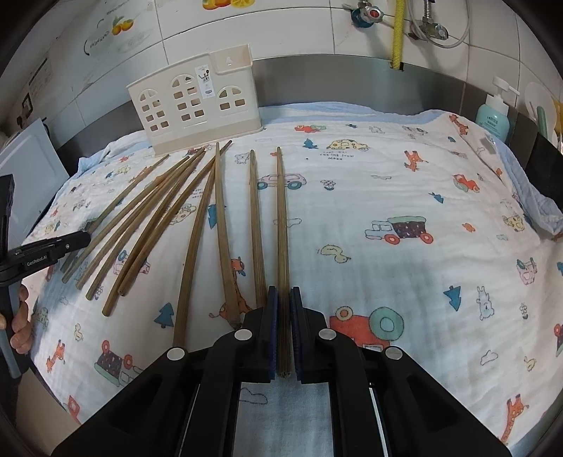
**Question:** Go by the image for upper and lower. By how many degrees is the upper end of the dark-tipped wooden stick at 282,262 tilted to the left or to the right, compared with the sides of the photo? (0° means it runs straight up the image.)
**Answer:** to the left by 1°

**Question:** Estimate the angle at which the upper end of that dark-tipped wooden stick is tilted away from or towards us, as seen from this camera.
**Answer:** away from us by 46°

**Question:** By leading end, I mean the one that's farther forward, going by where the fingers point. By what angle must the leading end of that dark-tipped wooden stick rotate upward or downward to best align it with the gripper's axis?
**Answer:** turn it downward by 36°

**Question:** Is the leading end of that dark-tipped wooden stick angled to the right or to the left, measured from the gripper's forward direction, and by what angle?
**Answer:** to the left by 1°

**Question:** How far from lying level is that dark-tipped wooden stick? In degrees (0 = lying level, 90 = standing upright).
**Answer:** 0°

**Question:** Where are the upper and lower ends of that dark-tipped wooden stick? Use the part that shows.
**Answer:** 280,147 and 285,377

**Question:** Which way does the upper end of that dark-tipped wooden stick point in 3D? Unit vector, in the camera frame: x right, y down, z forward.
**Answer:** (-0.02, -0.74, 0.67)

